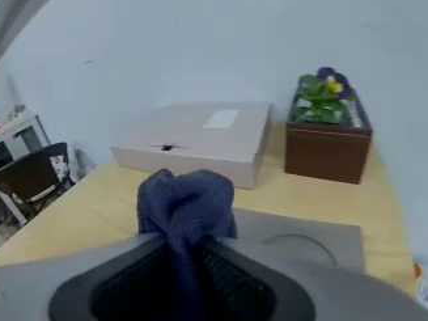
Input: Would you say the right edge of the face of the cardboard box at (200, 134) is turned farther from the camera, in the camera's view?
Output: Nope.
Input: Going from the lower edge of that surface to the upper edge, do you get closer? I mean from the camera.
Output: Nope.
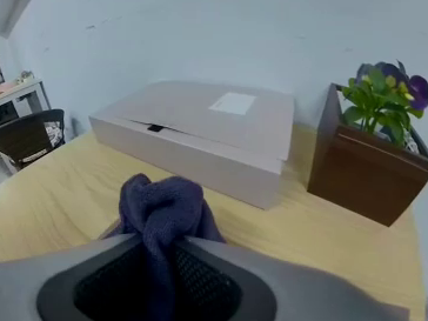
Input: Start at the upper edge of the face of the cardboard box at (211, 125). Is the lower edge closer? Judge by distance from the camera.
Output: Yep.
